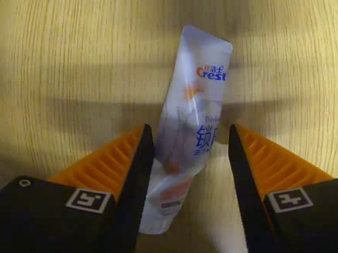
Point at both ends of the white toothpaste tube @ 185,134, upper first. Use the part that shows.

213,30 and 152,234

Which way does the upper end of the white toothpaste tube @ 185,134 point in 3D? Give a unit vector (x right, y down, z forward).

x=0.23, y=-0.93, z=-0.29

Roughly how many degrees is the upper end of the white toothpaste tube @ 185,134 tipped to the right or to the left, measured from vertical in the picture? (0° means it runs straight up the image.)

17° right

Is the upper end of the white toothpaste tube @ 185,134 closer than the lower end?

yes

